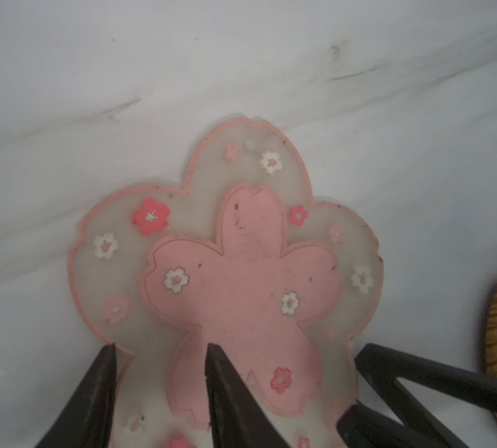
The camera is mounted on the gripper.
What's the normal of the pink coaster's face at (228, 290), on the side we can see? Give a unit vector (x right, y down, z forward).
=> x=0.54, y=-0.05, z=-0.84
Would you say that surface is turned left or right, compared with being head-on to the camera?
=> right
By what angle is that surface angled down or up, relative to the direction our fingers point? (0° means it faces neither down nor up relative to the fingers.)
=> 31° up
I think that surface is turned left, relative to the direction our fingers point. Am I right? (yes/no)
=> no
